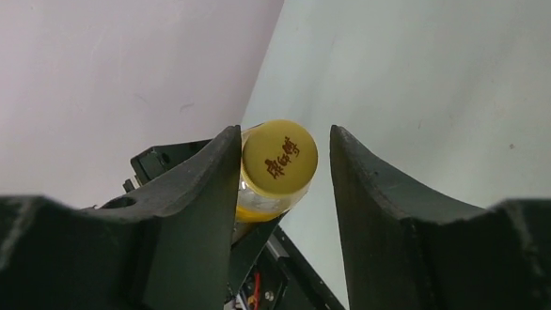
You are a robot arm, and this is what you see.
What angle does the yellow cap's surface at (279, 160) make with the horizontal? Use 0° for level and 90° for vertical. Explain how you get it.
Normal (right, down, forward): (0.13, -0.24, -0.96)
Up: (-0.85, -0.18, -0.49)
Result: 67 degrees
